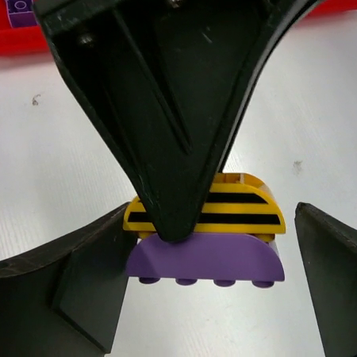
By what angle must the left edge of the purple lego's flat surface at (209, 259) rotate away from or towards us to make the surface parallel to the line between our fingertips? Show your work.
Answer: Normal (right, down, forward): [-0.24, 0.12, -0.96]
Line between the fingertips: [0.99, 0.00, -0.14]
Result: Turn it towards us by 6°
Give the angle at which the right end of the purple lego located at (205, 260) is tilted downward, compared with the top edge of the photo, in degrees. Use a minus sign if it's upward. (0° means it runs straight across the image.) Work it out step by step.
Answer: Ends: right (283, 258); left (126, 262)
Result: -2
